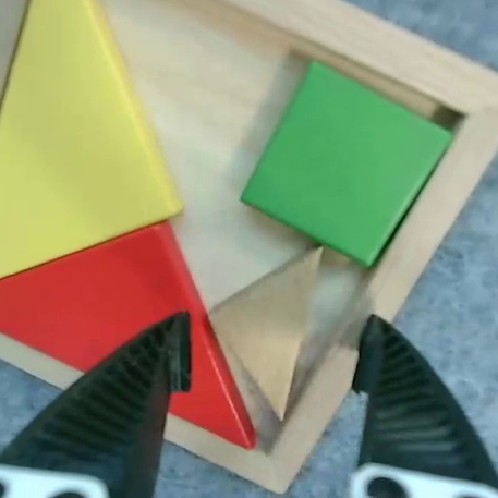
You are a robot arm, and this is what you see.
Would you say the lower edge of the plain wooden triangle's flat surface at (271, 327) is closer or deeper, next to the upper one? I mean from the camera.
deeper

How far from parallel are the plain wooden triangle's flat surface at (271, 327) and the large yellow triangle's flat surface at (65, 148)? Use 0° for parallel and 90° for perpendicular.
3 degrees

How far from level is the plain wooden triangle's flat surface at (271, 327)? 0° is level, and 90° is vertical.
2 degrees

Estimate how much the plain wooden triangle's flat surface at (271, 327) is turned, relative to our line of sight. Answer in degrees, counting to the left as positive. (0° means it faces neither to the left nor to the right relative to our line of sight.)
4

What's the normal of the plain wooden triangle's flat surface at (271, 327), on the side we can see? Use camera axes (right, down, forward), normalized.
(-0.10, 0.30, -0.95)

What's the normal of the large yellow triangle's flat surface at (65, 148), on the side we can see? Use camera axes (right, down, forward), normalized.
(-0.13, 0.27, -0.96)

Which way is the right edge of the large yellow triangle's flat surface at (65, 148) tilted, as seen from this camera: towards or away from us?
towards us

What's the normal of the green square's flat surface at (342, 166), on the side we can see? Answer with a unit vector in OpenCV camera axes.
(-0.11, 0.25, -0.96)

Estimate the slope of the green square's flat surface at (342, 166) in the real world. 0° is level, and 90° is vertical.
2 degrees

